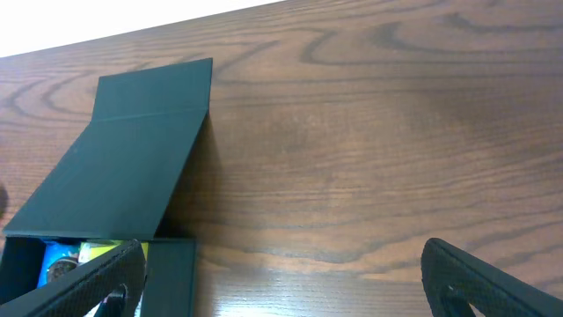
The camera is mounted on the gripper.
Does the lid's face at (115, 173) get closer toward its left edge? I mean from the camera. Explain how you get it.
Normal (right, down, forward): (-0.23, -0.64, -0.74)
Result: No.
